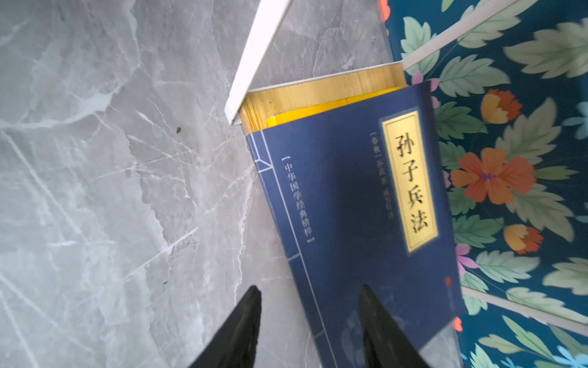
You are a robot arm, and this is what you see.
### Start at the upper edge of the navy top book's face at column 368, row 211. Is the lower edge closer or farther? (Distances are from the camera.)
Farther.

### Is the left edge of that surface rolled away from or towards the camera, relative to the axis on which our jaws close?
Towards.

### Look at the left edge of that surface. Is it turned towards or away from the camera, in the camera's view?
Towards.

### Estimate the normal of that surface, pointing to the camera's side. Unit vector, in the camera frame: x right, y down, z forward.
(0.31, 0.08, -0.95)

